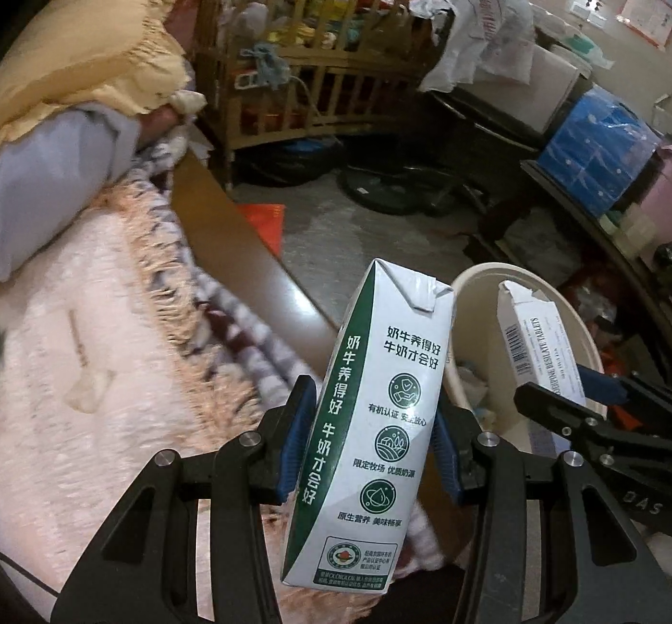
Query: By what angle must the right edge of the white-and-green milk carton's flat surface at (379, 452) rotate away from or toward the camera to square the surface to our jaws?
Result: Turn it 17° toward the camera.
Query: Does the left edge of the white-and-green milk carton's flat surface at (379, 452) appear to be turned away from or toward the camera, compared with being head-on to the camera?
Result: Toward.
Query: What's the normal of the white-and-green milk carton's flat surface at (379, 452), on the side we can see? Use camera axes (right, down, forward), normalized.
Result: [0.20, -0.31, -0.93]
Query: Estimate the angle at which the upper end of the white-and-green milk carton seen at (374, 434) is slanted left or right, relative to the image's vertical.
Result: 12° right.
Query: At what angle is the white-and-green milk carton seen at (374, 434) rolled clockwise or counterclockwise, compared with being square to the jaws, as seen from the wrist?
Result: 15° clockwise.
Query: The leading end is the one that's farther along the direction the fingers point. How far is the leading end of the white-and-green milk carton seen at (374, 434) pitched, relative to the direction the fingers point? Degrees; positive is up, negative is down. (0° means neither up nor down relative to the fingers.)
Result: 52
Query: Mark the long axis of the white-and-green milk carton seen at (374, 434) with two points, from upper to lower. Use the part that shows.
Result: (407, 264) and (334, 597)
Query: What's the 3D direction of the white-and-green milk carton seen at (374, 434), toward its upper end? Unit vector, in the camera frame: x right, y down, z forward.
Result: [0.25, -0.90, 0.37]
